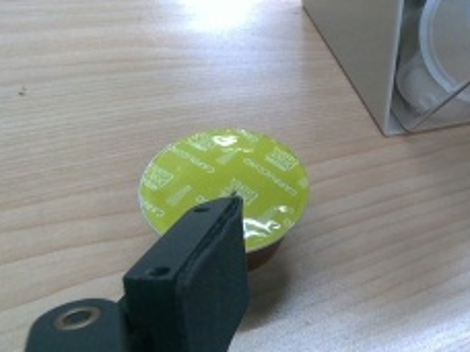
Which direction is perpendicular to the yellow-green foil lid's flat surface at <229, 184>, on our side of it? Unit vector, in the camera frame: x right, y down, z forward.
x=-0.06, y=-0.62, z=-0.78

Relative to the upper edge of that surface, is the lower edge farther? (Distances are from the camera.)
no

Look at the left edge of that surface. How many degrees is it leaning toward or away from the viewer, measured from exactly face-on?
away by 5°

